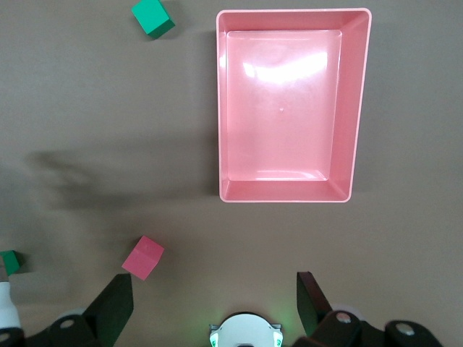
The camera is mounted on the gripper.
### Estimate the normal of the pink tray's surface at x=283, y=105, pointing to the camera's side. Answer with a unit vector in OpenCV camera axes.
[-0.04, 0.30, -0.95]

